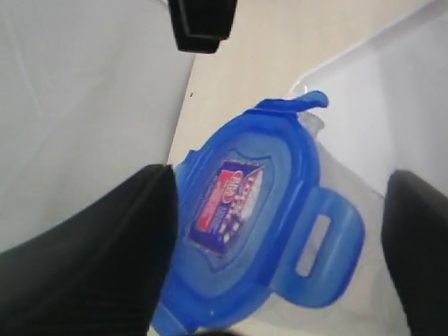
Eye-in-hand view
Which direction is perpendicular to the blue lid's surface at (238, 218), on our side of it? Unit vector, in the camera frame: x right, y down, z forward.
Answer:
[-0.73, -0.43, -0.53]
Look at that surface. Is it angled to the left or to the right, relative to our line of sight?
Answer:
To the left
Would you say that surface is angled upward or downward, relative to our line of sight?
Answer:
Upward
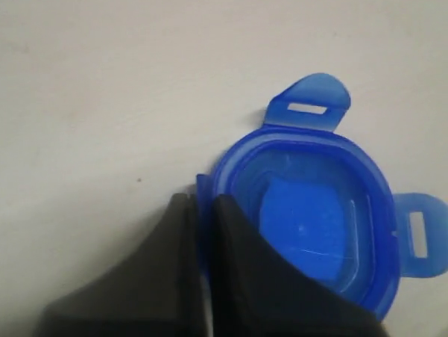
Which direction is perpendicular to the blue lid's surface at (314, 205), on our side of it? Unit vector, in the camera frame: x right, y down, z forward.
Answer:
[0.20, -0.14, -0.97]
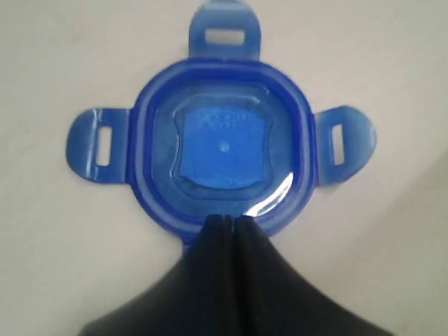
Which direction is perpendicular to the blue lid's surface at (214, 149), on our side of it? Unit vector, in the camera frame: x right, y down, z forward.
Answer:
[0.00, -0.21, -0.98]
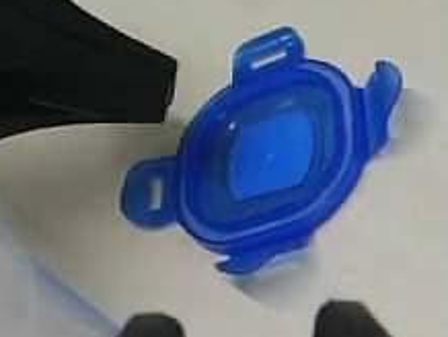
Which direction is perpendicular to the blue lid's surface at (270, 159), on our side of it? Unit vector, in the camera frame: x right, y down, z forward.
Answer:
[-0.53, -0.51, -0.67]
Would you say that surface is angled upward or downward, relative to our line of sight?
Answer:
Upward
